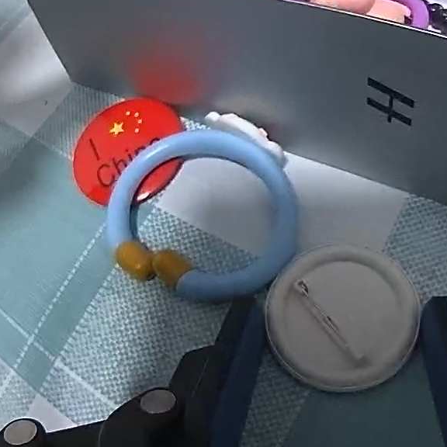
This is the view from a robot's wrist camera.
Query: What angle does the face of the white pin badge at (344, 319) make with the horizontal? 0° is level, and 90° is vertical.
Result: 0°
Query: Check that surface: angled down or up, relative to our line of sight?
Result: up
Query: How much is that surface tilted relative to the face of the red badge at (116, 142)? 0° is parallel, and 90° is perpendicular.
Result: 4°
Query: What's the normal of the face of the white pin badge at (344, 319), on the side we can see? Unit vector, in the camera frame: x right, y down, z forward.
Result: x=-0.24, y=-0.43, z=-0.87
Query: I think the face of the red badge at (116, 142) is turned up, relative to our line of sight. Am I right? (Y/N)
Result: Y
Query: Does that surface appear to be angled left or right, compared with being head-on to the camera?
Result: left
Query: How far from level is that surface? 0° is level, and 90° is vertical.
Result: 4°
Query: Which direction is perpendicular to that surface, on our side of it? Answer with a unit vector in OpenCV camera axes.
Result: x=-0.25, y=-0.37, z=-0.89
